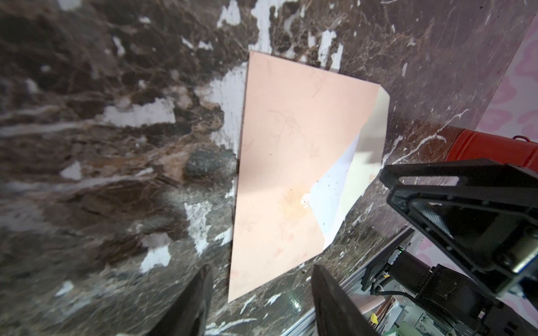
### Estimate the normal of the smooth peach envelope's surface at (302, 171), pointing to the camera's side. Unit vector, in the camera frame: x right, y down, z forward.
(0.58, 0.39, -0.72)

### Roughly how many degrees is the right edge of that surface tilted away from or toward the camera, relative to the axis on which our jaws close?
33° away

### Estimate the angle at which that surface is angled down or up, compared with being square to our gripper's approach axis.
1° down

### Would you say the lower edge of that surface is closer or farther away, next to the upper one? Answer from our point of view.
farther away

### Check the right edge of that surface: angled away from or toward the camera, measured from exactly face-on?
away

